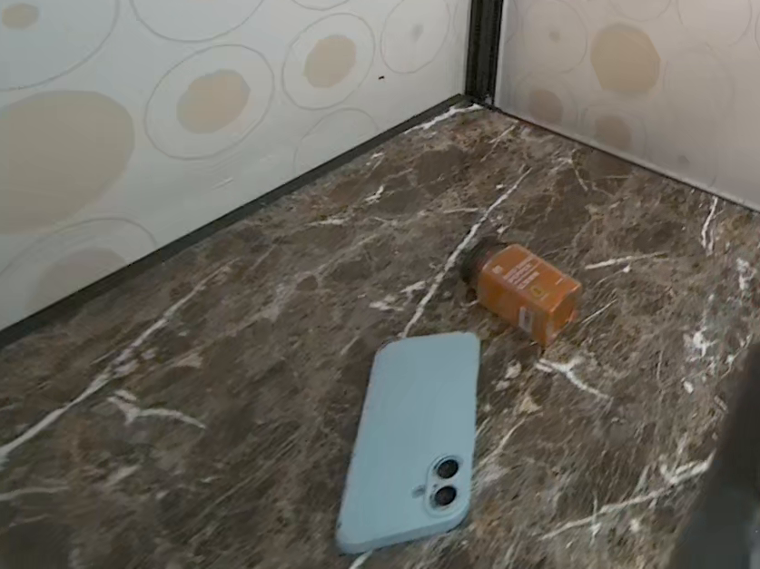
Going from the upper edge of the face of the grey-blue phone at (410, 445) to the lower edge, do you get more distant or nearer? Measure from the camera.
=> nearer
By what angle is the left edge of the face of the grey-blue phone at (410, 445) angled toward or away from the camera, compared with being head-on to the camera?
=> 5 deg away
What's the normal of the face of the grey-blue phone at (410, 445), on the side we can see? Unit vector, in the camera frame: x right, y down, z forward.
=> [-0.07, -0.74, -0.67]
